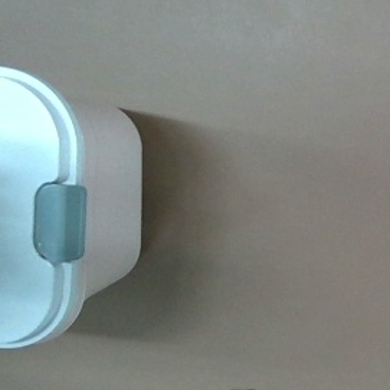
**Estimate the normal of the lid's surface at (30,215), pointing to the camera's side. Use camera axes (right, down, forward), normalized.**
[-0.41, 0.16, -0.90]

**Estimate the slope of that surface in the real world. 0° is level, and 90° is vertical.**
3 degrees

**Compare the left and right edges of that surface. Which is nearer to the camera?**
right

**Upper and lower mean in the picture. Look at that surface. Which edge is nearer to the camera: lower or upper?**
upper

